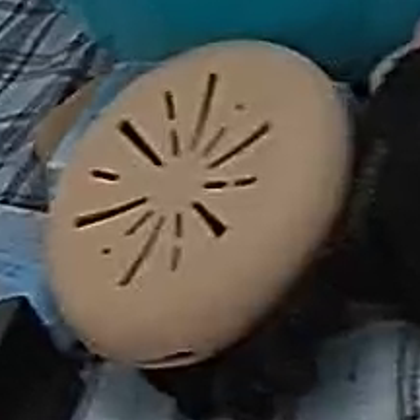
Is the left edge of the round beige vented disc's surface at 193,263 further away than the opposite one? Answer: yes
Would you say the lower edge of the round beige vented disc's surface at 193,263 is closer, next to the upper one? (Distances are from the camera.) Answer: yes
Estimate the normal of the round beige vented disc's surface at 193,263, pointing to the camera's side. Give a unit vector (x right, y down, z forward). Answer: (-0.56, -0.51, -0.65)
